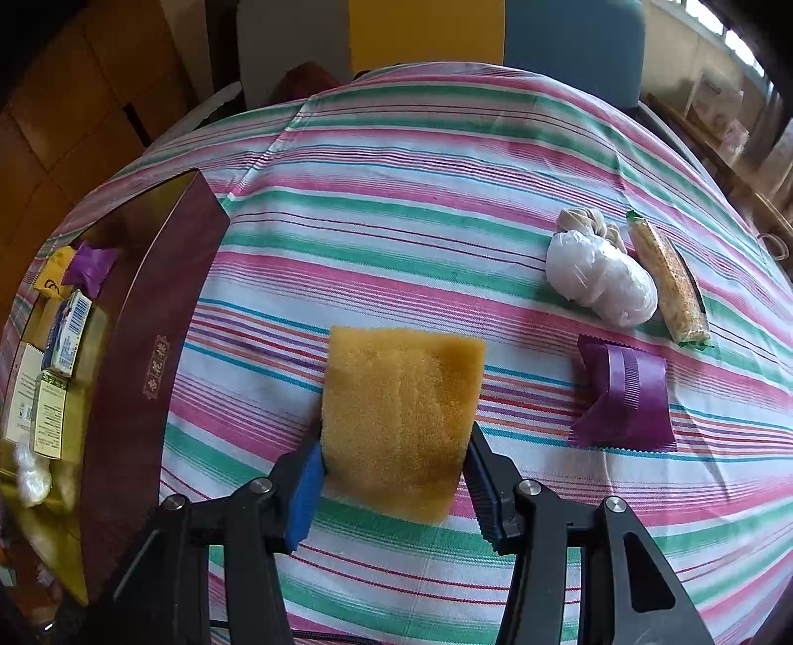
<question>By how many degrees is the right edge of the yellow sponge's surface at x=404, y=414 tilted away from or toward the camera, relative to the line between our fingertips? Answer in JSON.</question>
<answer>{"direction": "toward", "degrees": 5}</answer>
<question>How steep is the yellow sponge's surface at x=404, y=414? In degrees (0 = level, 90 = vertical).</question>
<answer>17 deg</answer>
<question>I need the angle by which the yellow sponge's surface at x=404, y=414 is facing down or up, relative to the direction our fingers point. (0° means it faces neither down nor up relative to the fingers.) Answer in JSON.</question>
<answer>{"direction": "up", "degrees": 22}</answer>
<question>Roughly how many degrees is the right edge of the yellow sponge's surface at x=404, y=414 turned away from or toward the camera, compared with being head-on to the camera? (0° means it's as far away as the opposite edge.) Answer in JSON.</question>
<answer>{"direction": "toward", "degrees": 3}</answer>
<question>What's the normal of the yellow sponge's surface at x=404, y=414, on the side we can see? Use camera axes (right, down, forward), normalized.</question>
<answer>[-0.08, -0.21, -0.97]</answer>
